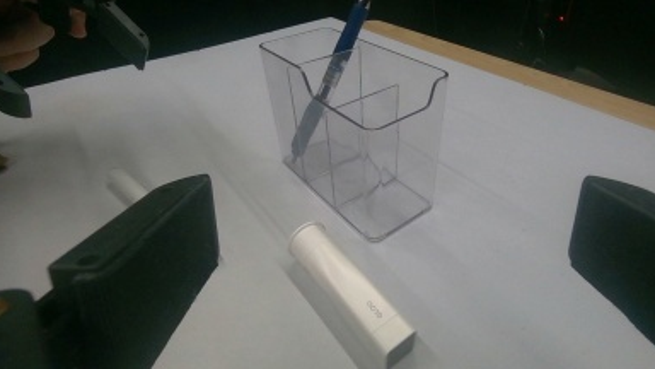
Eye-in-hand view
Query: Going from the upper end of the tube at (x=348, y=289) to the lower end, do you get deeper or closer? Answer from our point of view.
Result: closer
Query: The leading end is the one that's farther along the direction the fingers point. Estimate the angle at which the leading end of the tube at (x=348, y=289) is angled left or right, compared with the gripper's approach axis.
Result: 39 degrees left
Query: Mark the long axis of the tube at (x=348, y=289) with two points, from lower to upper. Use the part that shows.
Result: (x=404, y=355) and (x=296, y=230)
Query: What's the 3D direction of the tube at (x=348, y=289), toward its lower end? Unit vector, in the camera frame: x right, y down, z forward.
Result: [0.57, 0.53, -0.63]
